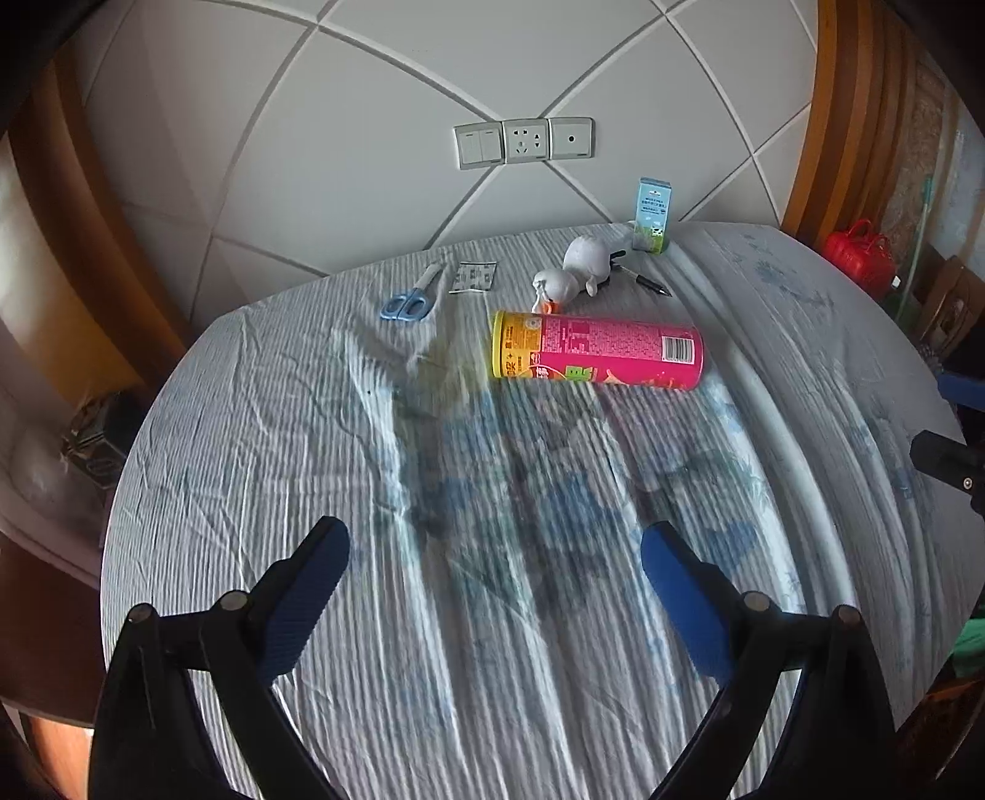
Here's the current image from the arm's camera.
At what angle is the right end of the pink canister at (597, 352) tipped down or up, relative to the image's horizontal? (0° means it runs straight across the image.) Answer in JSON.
{"direction": "down", "degrees": 6}
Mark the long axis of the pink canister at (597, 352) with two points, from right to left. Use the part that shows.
(703, 365) and (490, 344)
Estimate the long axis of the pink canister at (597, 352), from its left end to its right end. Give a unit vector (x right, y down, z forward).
x=0.99, y=0.08, z=-0.14
